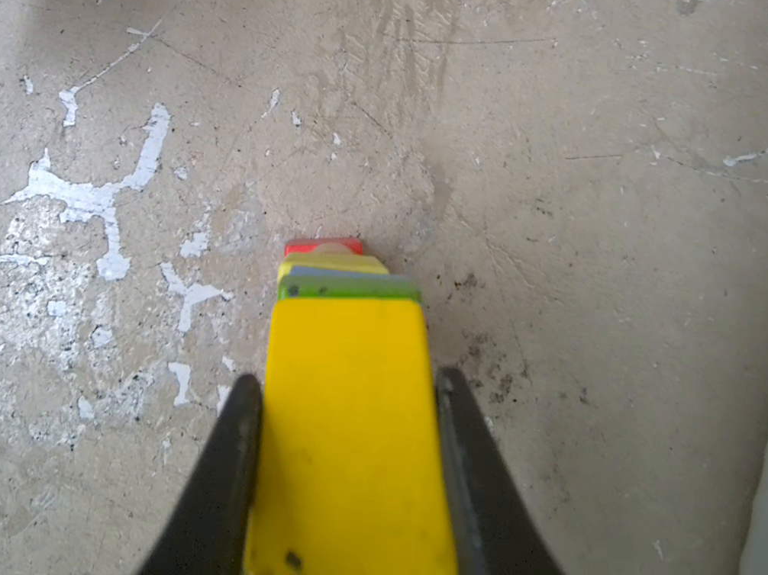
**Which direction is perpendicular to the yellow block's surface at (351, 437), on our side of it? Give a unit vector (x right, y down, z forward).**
[0.07, -0.51, -0.86]

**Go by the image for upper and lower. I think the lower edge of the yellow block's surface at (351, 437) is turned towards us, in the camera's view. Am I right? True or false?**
True

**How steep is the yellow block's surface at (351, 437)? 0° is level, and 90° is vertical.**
40°

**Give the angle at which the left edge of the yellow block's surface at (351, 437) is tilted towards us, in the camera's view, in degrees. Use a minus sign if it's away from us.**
2

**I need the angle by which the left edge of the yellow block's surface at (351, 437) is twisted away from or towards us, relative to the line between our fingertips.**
0°

